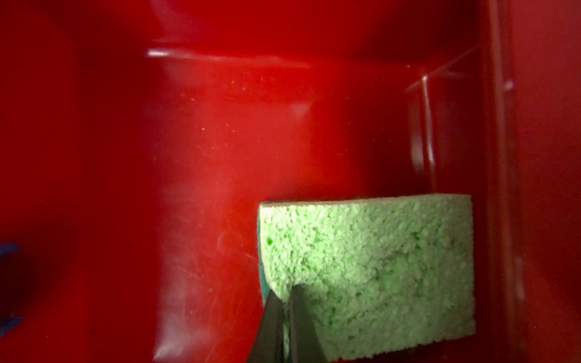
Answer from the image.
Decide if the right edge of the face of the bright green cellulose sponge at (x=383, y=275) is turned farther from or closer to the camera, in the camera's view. Farther from the camera.
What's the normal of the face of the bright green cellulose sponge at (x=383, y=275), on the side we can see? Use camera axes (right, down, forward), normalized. x=0.22, y=-0.05, z=-0.98
